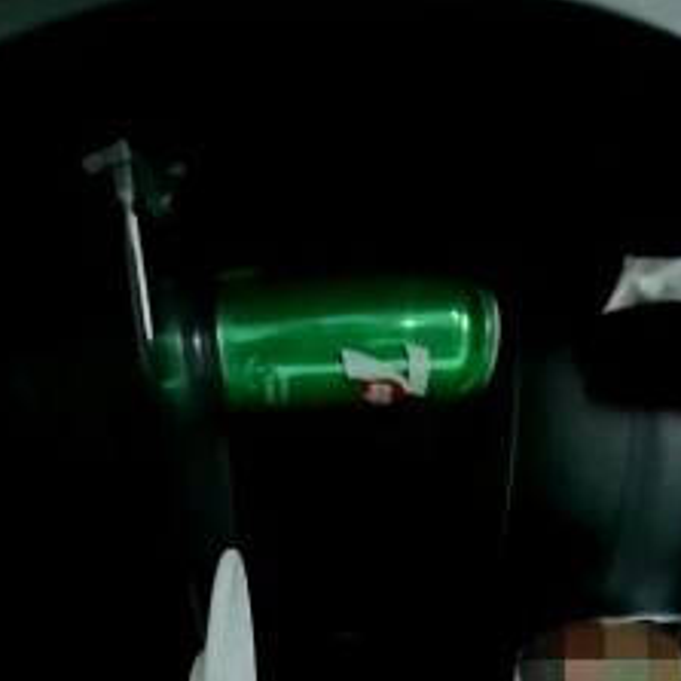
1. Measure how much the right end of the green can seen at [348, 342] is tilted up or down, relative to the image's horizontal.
2 degrees up
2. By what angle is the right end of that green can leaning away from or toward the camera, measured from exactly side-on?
9 degrees away
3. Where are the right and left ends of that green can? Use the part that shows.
[499, 344] and [205, 353]
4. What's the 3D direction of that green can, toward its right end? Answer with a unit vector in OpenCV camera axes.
(0.99, -0.03, 0.13)
